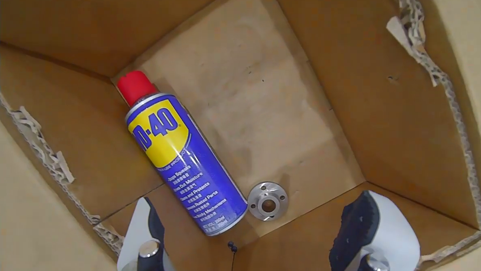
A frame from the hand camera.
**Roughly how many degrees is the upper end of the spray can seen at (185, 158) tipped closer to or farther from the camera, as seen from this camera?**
4° farther from the camera

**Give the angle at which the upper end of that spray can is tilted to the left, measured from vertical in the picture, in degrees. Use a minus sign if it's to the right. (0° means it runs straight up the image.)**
34

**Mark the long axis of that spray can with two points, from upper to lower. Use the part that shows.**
(127, 73) and (231, 227)

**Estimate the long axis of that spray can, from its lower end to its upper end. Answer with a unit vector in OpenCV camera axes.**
[-0.52, -0.86, 0.02]

